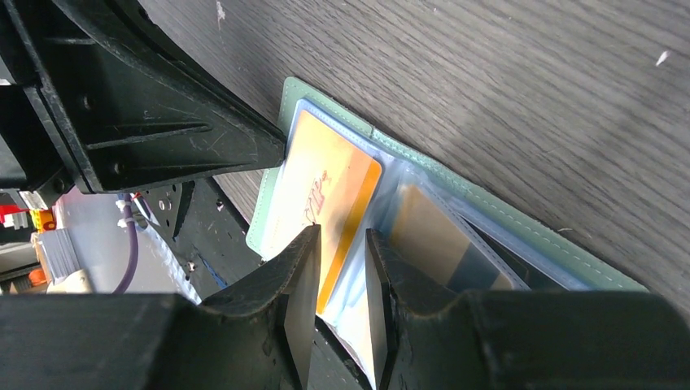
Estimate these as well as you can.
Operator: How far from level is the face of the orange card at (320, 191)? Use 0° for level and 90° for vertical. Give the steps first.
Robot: Normal (right, down, forward): x=-0.68, y=0.15, z=-0.72
Up: x=-0.66, y=0.20, z=-0.73
Result: 3 degrees
